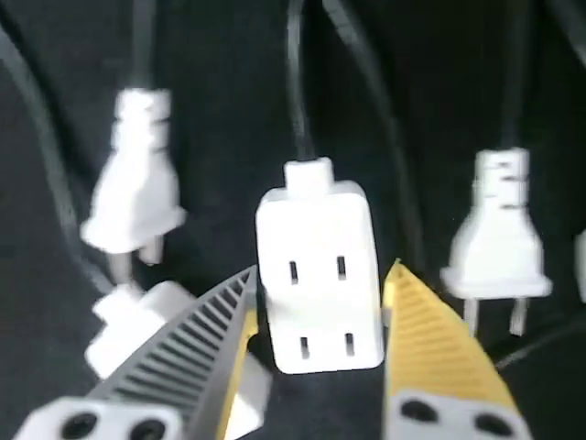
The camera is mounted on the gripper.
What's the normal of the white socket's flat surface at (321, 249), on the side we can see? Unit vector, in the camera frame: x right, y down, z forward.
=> [-0.05, 0.13, -0.99]
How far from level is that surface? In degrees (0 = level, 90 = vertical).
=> 9 degrees
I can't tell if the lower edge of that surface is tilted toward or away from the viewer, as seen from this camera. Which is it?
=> away from the viewer
